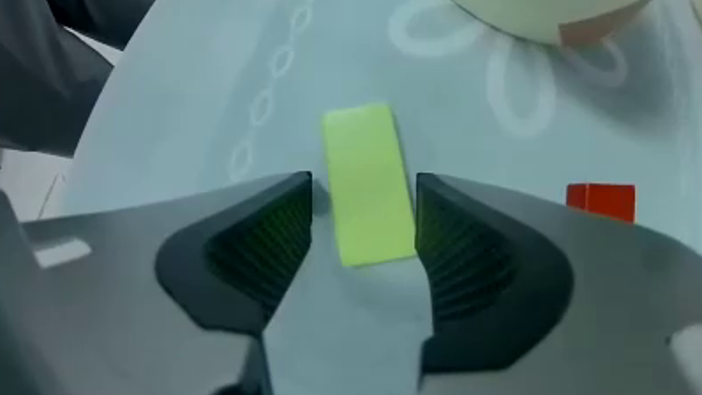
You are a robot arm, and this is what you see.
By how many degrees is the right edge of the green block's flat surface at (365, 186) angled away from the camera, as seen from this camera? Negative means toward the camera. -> -3
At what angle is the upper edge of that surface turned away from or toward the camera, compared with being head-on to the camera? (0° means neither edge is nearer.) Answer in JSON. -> {"direction": "toward", "degrees": 5}
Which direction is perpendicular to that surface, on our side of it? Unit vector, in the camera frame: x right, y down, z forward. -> [-0.11, 0.12, -0.99]
